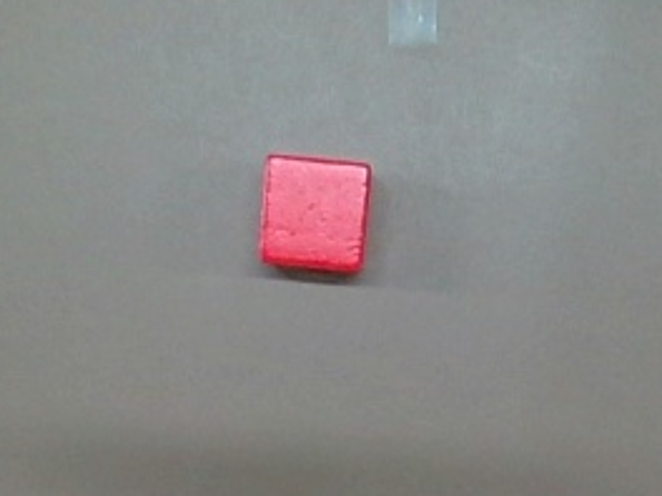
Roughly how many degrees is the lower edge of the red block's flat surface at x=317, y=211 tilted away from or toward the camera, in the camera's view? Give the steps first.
Normal (right, down, forward): [0.00, -0.03, -1.00]
Result: Toward by 4 degrees

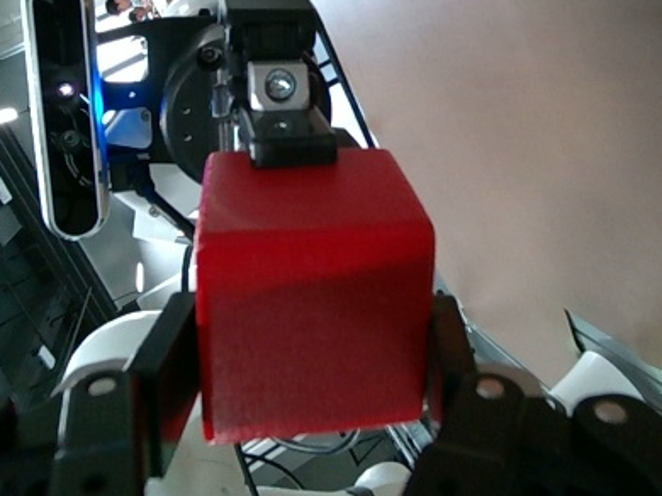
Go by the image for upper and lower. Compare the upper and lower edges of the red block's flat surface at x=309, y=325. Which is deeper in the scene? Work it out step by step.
Normal (right, down, forward): [0.10, 0.42, -0.90]
Result: Lower

